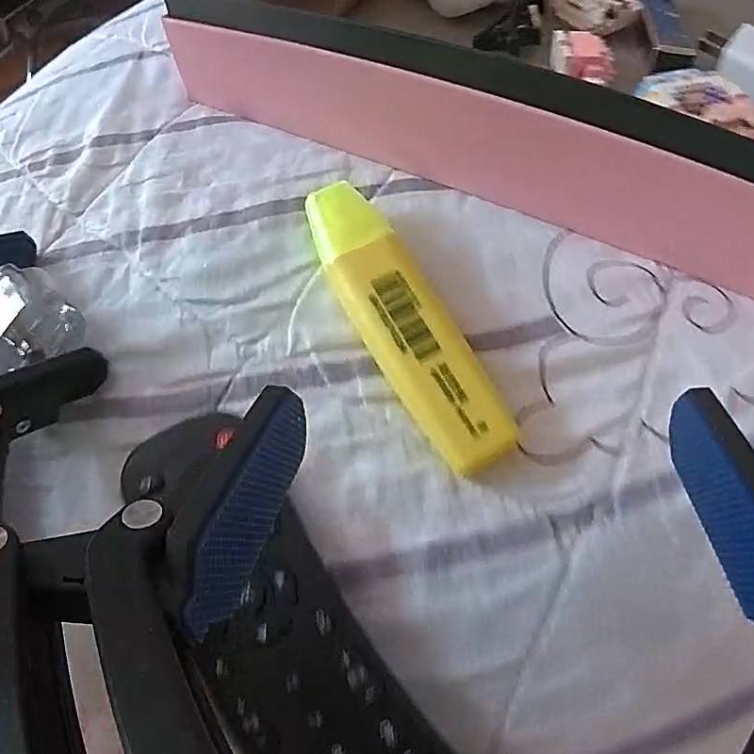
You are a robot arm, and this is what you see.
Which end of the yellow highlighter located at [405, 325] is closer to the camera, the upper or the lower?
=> the lower end
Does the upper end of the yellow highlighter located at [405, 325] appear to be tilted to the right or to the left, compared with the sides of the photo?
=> to the left
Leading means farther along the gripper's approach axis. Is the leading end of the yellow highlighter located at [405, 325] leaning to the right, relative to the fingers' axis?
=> nope
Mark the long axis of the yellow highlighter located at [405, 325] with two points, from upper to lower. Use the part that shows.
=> [322, 187] and [493, 461]
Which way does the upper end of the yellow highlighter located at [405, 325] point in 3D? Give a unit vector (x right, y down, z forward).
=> (-0.47, -0.81, 0.35)
